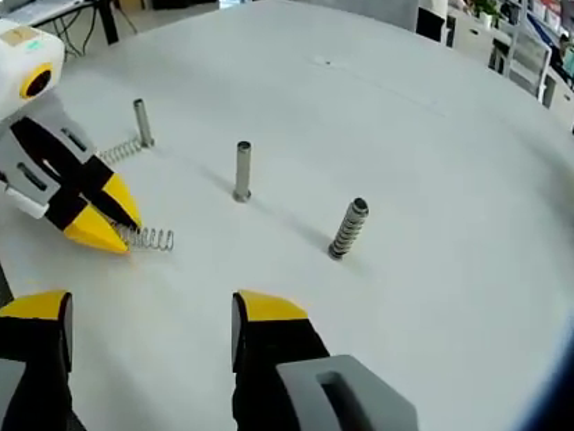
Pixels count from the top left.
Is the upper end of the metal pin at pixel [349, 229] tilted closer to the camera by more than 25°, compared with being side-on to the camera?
Yes

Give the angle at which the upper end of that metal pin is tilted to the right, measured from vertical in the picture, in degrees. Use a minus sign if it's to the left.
27

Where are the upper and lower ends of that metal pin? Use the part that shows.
[363, 199] and [333, 258]

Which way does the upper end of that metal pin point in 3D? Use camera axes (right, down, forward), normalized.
[0.19, -0.66, -0.73]

